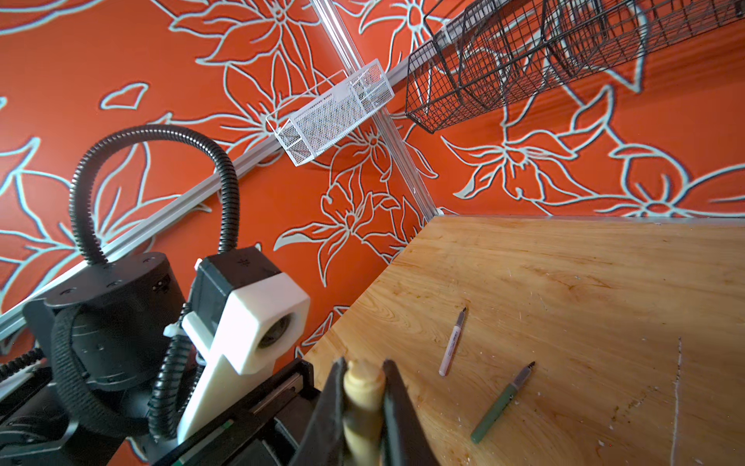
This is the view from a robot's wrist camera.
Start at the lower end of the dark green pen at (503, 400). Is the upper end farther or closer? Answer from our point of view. Farther.
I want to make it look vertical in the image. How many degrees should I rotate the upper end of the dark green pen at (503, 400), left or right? Turn it left by 38 degrees.
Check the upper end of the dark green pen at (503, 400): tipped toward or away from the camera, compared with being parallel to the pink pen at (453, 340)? Toward the camera.
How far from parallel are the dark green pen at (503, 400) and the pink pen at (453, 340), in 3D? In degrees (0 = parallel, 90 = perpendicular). 25 degrees.
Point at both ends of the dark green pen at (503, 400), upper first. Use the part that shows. (534, 361) and (472, 440)
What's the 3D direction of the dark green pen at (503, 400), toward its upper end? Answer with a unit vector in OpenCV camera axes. [0.75, -0.61, 0.25]
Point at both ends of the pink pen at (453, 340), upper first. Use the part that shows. (465, 307) and (441, 375)
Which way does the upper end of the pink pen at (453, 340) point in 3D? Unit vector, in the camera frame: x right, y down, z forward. [0.50, -0.62, 0.60]
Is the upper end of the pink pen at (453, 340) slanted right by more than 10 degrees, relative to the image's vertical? Yes.
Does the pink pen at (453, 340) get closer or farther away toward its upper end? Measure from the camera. Farther away.
